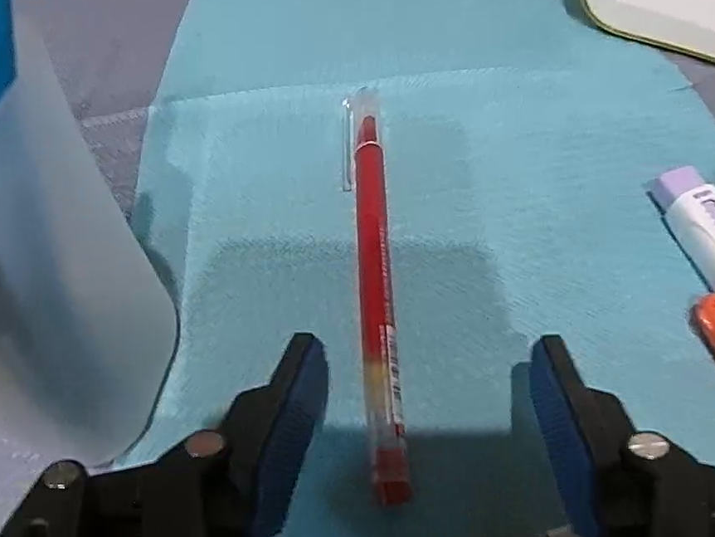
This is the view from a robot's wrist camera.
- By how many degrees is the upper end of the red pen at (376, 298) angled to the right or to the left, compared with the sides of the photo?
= 4 deg left
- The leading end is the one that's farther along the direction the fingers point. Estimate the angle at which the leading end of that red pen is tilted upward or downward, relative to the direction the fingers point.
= 39 deg up
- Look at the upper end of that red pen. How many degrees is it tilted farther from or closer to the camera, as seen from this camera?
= 32 deg farther
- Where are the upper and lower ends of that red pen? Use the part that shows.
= (366, 89) and (393, 505)
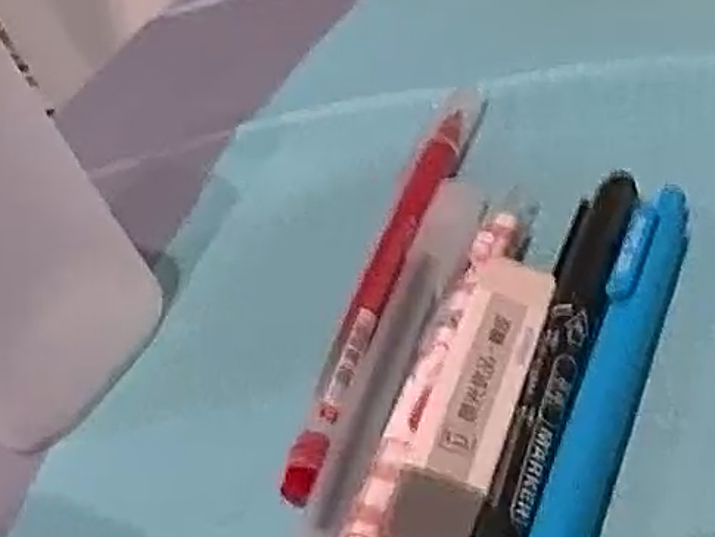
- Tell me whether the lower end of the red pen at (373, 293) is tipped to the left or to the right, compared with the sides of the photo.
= left
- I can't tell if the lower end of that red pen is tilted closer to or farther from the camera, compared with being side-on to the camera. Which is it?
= closer
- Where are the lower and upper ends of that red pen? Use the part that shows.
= (292, 504) and (469, 89)
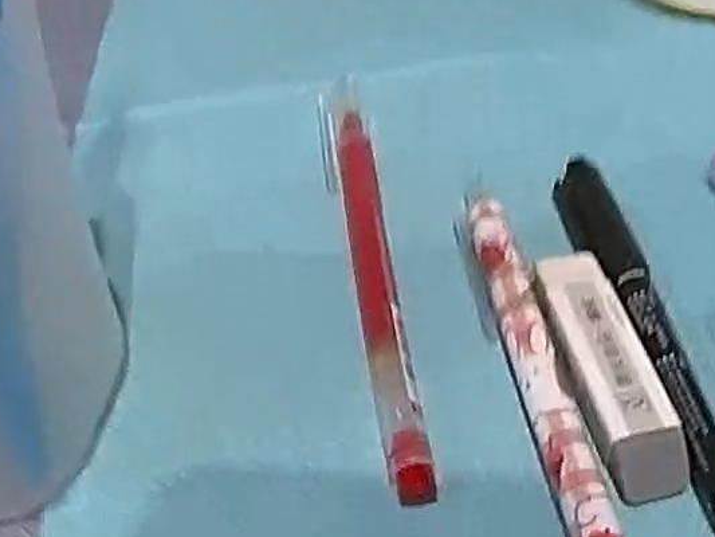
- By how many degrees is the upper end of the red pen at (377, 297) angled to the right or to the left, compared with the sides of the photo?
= 11 deg left
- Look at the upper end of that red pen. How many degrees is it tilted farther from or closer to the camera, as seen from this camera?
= 47 deg farther
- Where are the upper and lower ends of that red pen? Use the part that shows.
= (343, 89) and (420, 505)
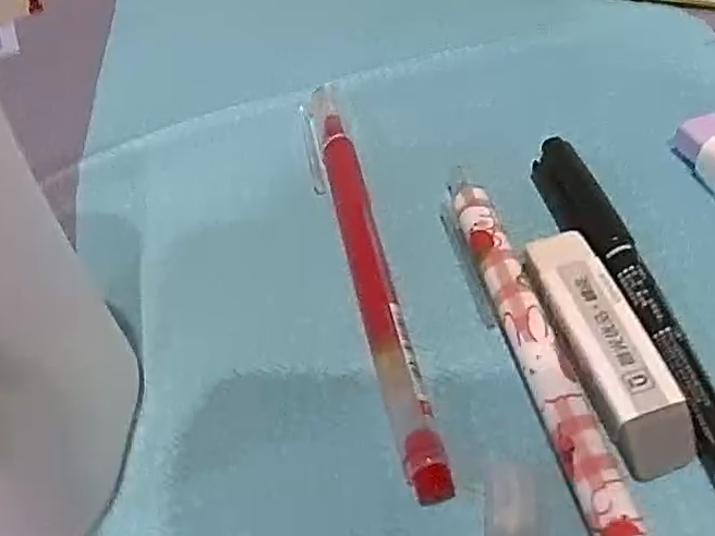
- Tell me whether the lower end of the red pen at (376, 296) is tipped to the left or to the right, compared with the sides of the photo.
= right
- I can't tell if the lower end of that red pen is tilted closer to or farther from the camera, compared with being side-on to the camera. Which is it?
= closer
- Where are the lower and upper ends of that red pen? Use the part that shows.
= (440, 502) and (320, 90)
